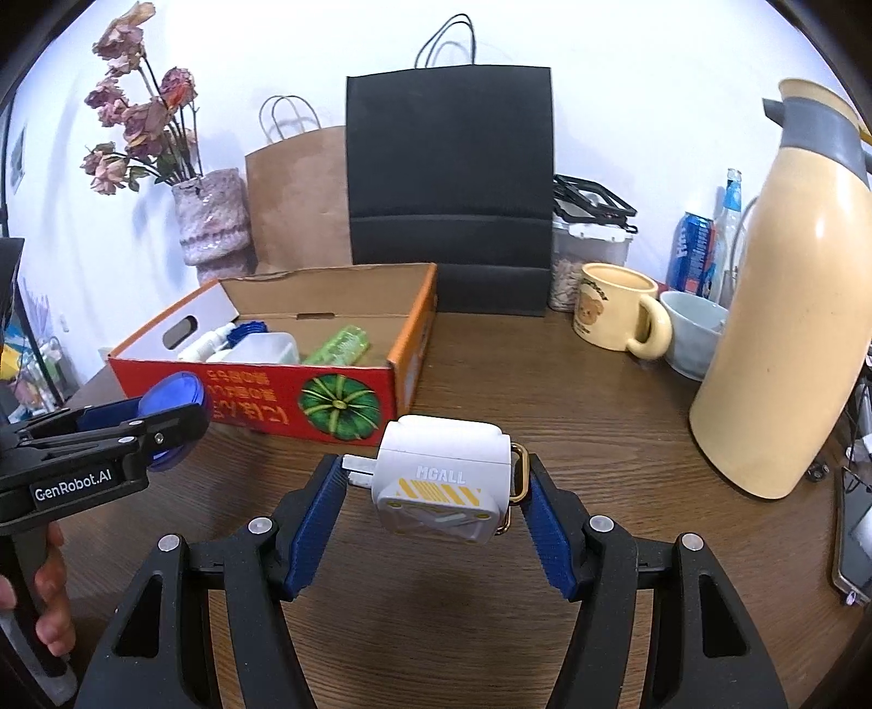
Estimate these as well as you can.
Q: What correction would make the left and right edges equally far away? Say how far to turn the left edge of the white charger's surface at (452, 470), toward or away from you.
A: turn it away from me by 3 degrees
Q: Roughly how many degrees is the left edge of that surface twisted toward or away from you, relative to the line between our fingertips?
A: 0 degrees
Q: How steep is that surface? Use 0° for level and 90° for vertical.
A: 14 degrees
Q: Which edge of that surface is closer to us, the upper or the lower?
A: lower
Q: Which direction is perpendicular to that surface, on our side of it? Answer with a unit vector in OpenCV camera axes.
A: (0.01, -0.70, -0.71)
